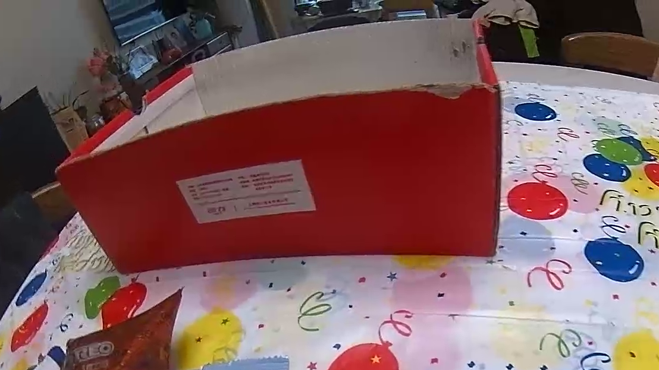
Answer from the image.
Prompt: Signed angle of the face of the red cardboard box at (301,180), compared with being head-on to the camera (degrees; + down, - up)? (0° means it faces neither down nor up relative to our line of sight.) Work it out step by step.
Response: Normal (right, down, forward): (-0.21, 0.57, -0.79)
Result: 36

